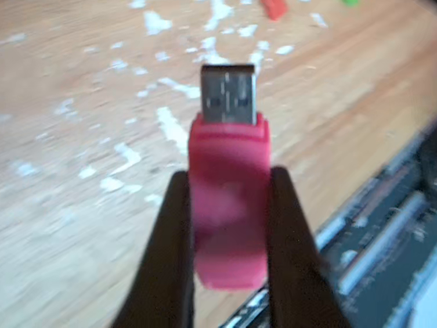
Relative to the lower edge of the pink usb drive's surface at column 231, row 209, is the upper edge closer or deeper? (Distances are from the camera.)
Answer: Closer
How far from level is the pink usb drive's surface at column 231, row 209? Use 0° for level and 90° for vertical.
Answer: 43°
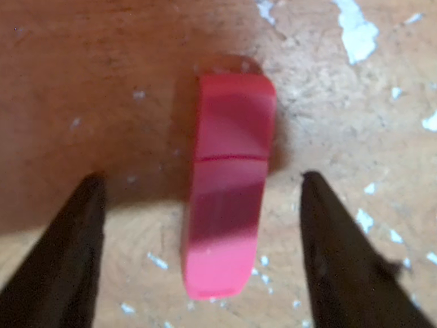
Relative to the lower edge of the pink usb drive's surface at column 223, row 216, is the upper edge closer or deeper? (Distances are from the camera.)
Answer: Closer
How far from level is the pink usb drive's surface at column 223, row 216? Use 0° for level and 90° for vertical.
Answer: 2°
